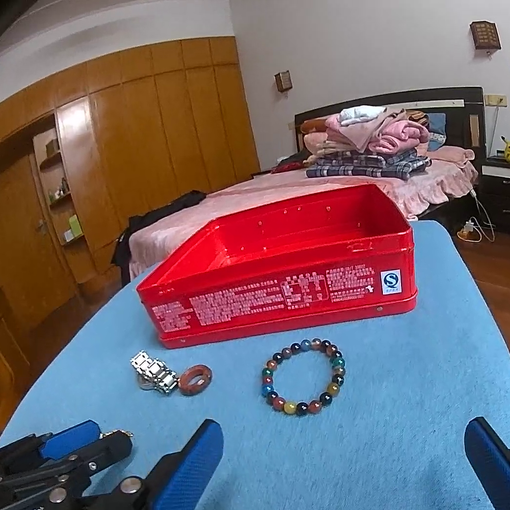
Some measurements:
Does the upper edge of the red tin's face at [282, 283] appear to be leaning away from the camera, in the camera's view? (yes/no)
No.

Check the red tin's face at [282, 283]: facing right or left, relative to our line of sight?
Left.

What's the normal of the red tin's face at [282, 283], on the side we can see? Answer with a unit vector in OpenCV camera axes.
(-0.22, 0.36, -0.91)

